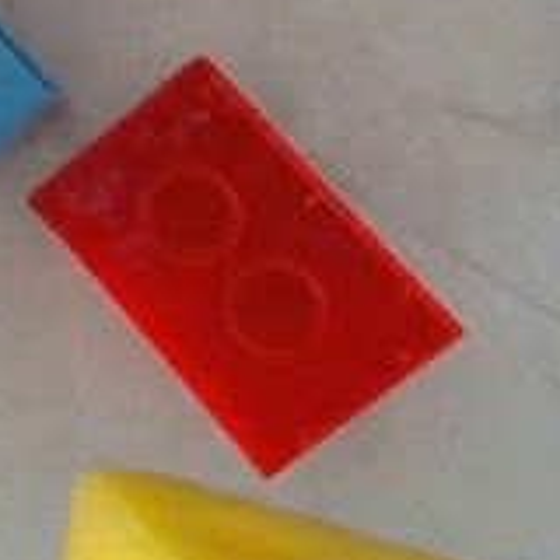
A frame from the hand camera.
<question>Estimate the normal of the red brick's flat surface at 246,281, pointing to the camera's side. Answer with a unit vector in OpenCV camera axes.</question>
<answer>x=0.06, y=0.08, z=-1.00</answer>
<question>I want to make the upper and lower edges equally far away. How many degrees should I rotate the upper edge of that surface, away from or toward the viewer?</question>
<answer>turn it away from the viewer by 5 deg</answer>
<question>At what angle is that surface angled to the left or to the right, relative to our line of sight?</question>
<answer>to the right by 2 deg</answer>
